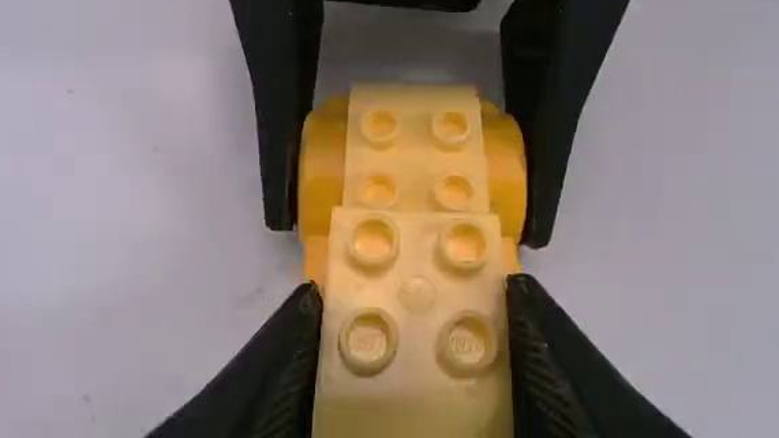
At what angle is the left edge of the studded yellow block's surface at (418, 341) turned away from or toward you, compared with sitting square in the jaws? 6 deg toward me
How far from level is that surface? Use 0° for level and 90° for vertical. 3 deg
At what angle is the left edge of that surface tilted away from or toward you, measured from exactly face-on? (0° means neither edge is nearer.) 6 deg toward me
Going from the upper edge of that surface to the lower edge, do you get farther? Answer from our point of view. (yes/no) no
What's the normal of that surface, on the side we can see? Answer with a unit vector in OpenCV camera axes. x=0.06, y=-0.39, z=-0.92
